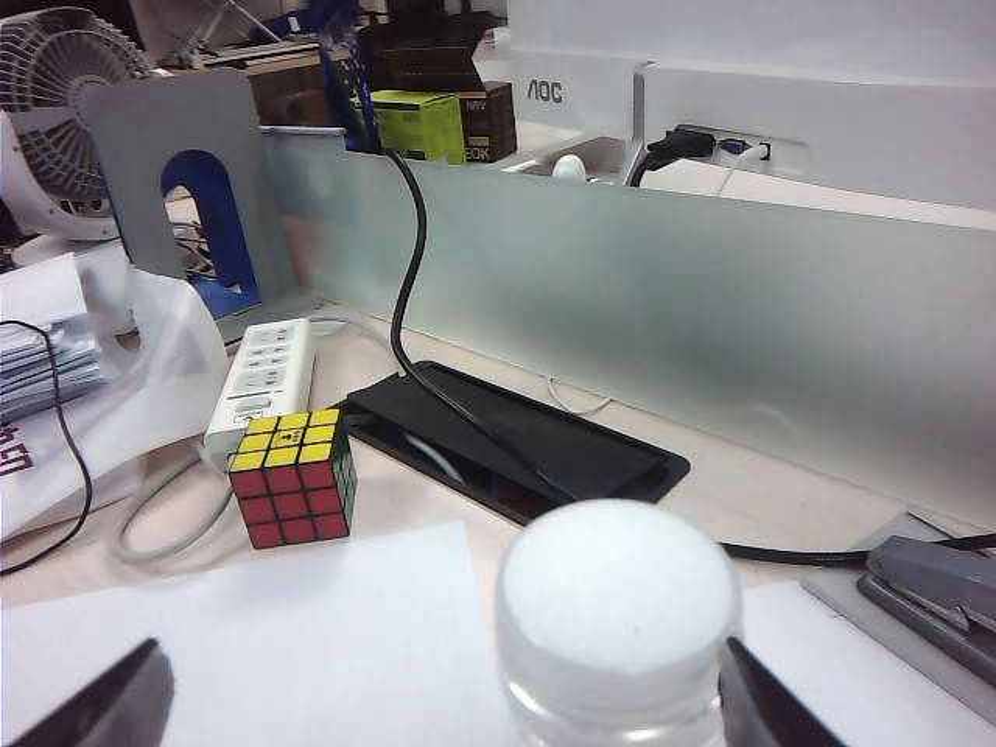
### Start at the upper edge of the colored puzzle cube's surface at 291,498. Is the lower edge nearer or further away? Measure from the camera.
Further away.

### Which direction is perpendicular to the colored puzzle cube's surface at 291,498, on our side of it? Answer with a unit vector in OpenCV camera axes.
(0.07, 0.46, -0.88)

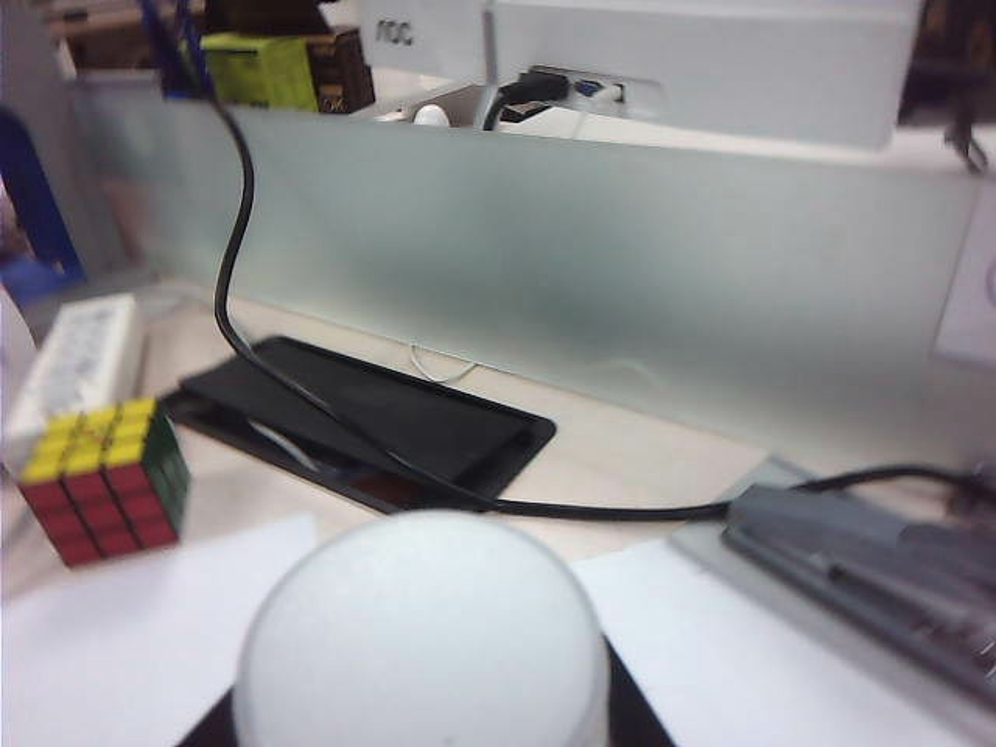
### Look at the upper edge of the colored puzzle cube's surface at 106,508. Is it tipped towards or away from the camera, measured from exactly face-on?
Towards.

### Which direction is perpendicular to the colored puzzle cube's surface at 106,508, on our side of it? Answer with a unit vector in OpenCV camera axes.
(0.22, 0.50, -0.84)

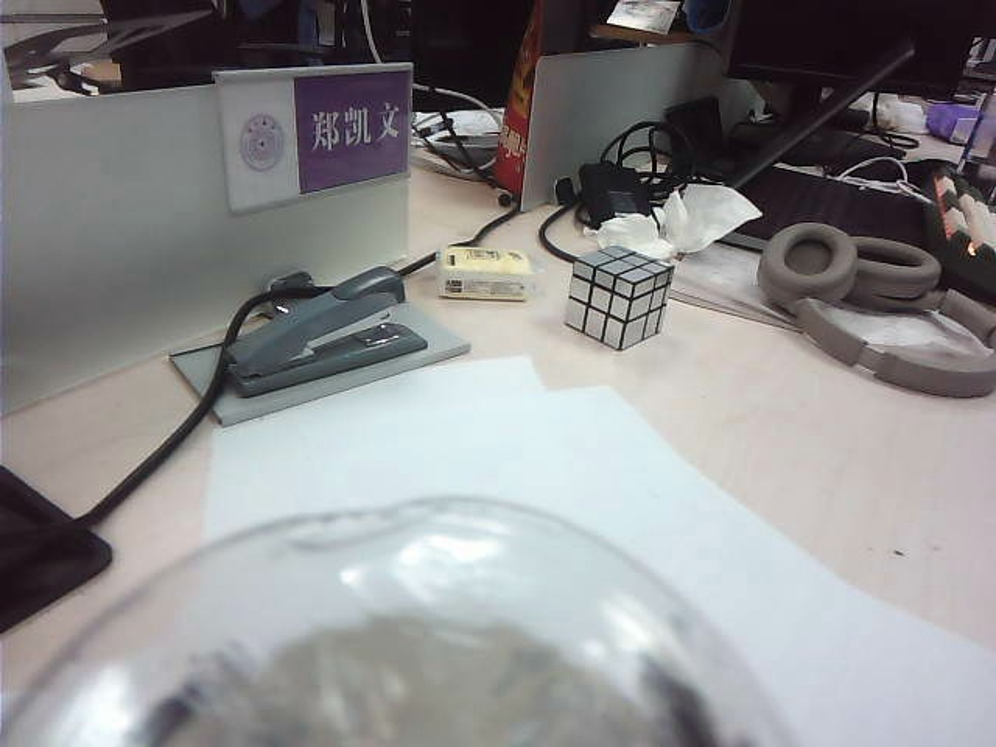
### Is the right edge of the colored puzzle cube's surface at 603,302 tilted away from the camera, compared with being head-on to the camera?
Nope.

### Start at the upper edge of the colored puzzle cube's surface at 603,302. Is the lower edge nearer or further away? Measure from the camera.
Further away.

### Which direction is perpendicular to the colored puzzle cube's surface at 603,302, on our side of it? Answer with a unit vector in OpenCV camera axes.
(-0.65, 0.30, -0.70)

